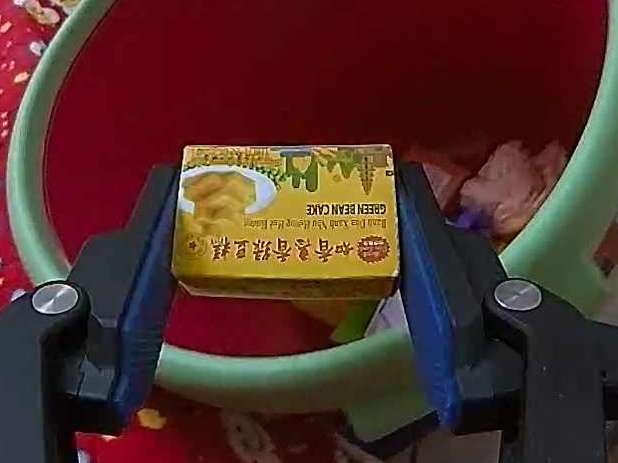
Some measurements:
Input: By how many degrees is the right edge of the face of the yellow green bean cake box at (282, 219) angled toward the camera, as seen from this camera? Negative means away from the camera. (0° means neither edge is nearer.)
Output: 5
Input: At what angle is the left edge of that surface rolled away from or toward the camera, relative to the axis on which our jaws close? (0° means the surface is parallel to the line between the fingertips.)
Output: 4° away from the camera
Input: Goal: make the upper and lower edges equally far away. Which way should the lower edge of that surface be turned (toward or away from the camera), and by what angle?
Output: turn it 22° away from the camera
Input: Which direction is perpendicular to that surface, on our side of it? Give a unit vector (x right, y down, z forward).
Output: [-0.04, -0.35, -0.94]
